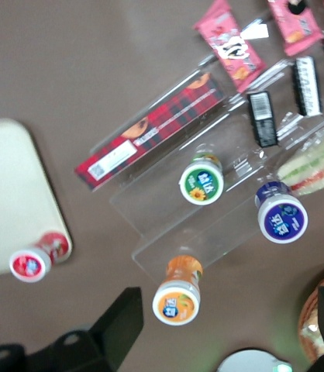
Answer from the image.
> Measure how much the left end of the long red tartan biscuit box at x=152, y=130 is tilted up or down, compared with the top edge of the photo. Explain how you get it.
Ends: left x=83, y=180; right x=217, y=84
Result: Down by 36°
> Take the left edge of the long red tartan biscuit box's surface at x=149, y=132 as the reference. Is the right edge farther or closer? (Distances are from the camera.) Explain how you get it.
Normal (right, down, forward): x=-0.17, y=0.33, z=-0.93
Result: Closer
